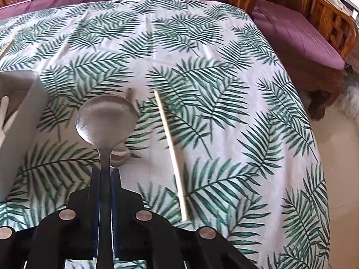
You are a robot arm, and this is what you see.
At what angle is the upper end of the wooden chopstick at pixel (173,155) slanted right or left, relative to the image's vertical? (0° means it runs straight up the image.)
Left by 13°.
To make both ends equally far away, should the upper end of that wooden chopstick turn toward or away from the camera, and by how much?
Turn it toward the camera by 28°.
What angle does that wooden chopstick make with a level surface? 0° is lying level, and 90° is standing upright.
0°.
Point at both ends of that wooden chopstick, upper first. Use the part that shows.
(155,90) and (186,220)
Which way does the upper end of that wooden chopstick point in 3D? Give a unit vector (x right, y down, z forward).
(-0.25, -0.83, 0.49)
